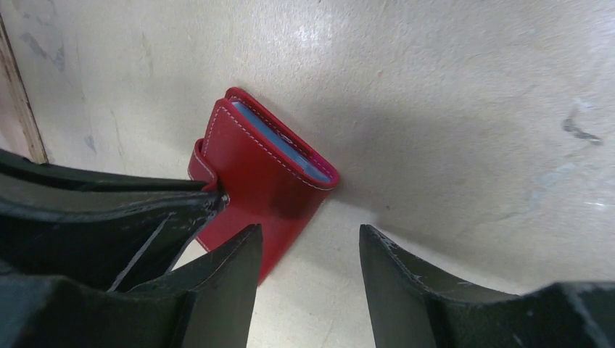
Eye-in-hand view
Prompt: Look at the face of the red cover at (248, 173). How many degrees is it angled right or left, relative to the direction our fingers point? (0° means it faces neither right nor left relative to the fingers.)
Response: Left by 31°.

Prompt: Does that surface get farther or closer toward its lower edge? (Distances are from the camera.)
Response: Farther.

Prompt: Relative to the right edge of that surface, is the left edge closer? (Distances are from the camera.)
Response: No.

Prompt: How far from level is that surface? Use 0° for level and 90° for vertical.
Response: 2°.

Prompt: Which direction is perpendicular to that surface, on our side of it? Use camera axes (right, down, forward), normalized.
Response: x=-0.50, y=0.35, z=-0.79

